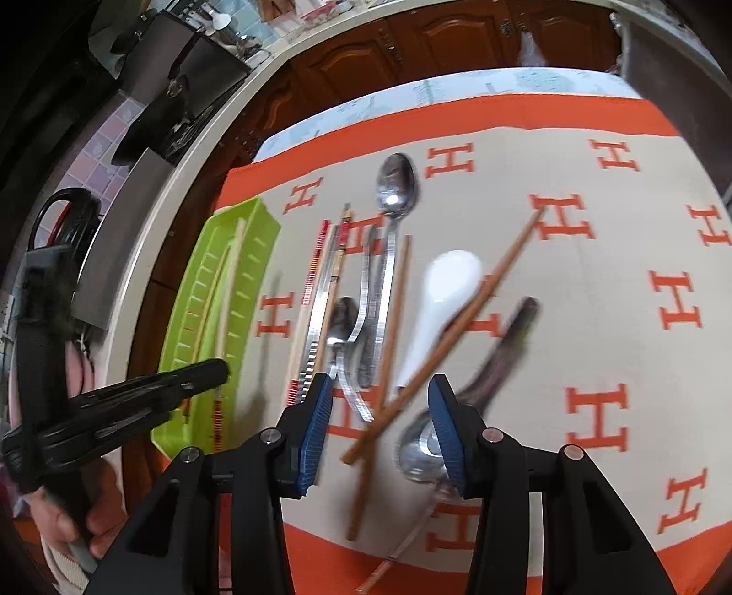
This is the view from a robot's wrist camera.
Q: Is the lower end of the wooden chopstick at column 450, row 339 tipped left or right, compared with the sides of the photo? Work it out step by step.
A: Ends: lower column 344, row 463; upper column 542, row 206
Result: Left.
